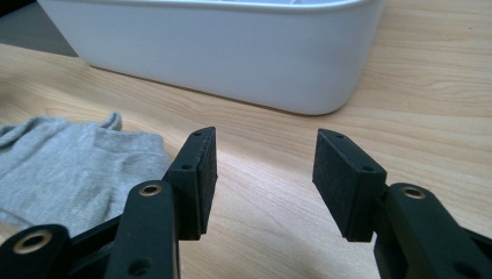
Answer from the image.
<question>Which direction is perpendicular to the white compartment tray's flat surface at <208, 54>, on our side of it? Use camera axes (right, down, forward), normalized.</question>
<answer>x=-0.45, y=0.75, z=-0.48</answer>
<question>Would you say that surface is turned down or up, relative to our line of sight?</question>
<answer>Down</answer>
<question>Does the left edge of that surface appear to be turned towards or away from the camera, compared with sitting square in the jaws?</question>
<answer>Away</answer>
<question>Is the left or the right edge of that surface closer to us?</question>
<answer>Right</answer>
